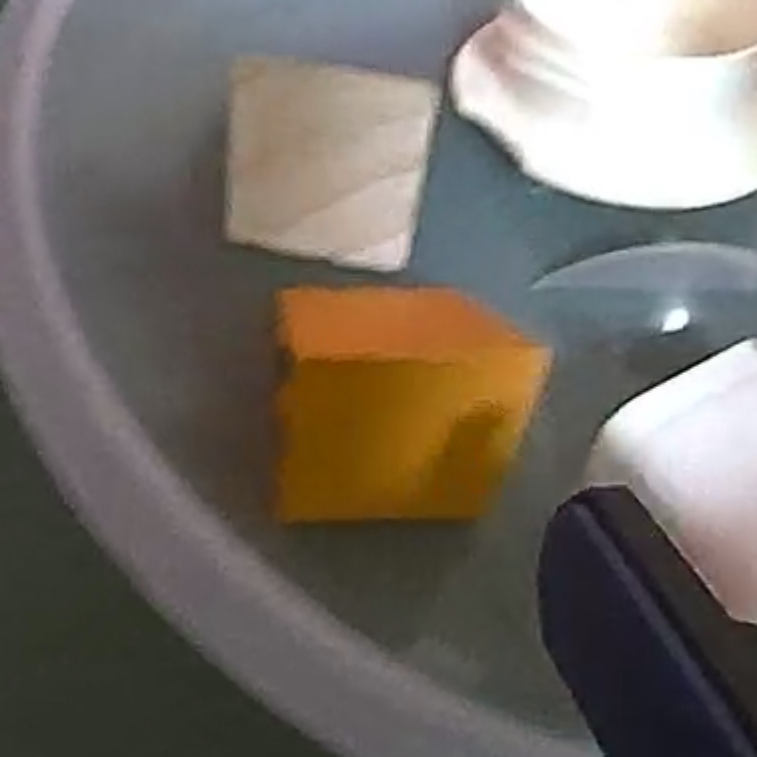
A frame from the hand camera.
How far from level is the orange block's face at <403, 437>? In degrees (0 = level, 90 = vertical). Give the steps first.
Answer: Normal (right, down, forward): x=0.04, y=0.76, z=-0.65
Up: x=0.12, y=-0.55, z=-0.82
Result: 83°
